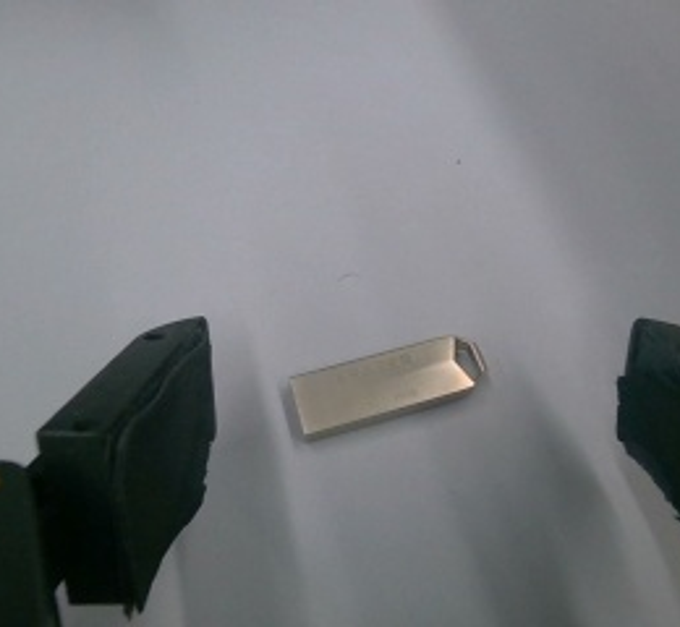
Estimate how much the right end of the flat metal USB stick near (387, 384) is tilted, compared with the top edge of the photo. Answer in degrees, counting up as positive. 16
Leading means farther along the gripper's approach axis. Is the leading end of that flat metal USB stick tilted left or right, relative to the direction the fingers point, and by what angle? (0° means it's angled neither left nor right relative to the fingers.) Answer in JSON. {"direction": "right", "degrees": 75}
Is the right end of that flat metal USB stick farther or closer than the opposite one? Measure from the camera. Farther.
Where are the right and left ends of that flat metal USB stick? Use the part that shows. (482, 357) and (292, 411)
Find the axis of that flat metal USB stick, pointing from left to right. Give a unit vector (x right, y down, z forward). x=0.96, y=-0.25, z=0.14
